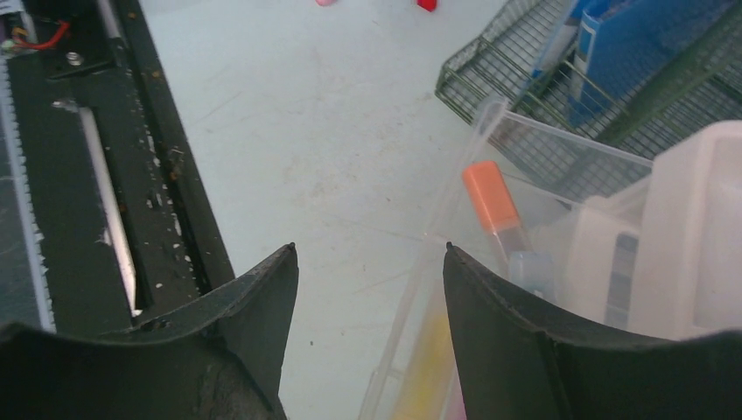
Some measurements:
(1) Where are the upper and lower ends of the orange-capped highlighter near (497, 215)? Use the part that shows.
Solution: (476, 162) and (519, 269)
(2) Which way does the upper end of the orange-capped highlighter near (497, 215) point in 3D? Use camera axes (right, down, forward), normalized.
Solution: x=-0.26, y=-0.91, z=0.32
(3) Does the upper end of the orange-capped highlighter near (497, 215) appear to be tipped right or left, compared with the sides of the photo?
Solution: left
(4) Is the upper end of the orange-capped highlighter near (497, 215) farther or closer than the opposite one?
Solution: farther
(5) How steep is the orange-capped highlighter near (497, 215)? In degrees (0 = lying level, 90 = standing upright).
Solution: 0°
